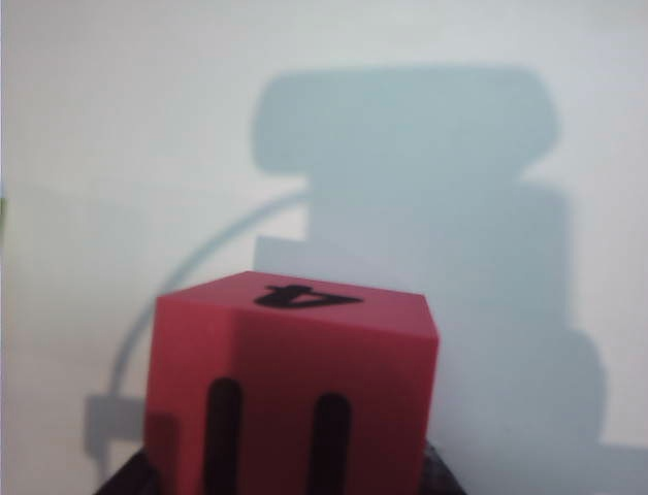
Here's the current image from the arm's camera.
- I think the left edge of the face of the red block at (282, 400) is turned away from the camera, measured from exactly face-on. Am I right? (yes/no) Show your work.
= Normal (right, down, forward): x=-0.15, y=-0.03, z=-0.99
Result: yes
